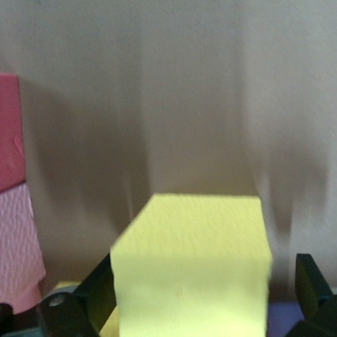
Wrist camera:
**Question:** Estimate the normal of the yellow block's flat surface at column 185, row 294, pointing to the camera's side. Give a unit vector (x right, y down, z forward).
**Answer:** [-0.25, 0.26, -0.93]

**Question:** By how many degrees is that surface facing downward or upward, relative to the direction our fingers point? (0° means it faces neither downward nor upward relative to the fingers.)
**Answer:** downward by 9°

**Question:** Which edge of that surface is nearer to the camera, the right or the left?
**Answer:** the right edge

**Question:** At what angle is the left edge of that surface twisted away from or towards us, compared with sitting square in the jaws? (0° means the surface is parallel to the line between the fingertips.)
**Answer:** away from us by 3°

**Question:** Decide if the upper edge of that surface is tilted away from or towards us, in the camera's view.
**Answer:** towards us

